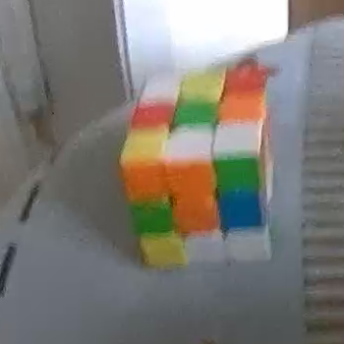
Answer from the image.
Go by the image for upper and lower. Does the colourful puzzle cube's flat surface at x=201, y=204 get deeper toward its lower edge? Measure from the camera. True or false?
True
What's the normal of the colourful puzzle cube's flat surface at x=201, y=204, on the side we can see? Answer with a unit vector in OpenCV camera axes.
(-0.13, 0.64, -0.76)
